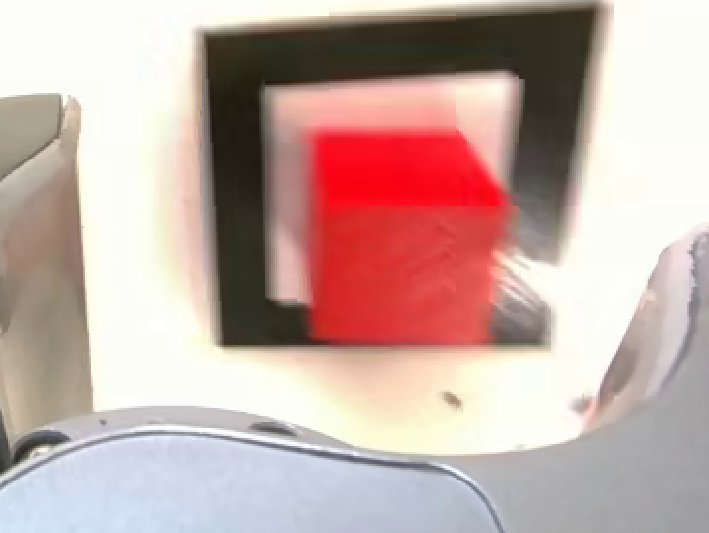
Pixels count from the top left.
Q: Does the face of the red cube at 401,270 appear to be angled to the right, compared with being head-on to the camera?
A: yes
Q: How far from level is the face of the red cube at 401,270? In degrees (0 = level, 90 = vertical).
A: 1 deg
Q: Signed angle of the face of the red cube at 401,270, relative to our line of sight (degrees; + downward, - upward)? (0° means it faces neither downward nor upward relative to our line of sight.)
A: 34
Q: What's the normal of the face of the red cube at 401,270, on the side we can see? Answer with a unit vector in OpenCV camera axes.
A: [0.13, 0.54, -0.83]
